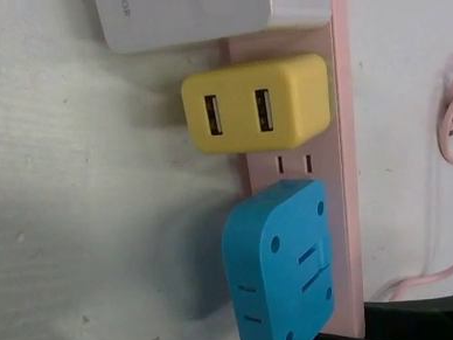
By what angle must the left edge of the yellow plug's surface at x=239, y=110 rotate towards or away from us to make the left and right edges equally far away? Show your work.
Normal (right, down, forward): [-0.46, 0.29, -0.84]
Result: turn it towards us by 26 deg

